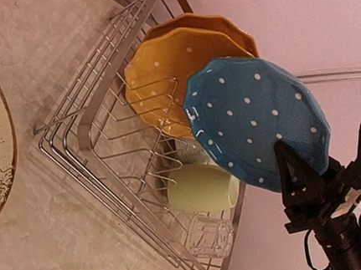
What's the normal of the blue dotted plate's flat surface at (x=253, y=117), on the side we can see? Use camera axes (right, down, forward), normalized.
[-0.49, 0.55, -0.67]

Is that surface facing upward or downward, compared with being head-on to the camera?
Downward.

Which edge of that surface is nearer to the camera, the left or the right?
The right edge.

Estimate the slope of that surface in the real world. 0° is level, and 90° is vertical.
80 degrees.

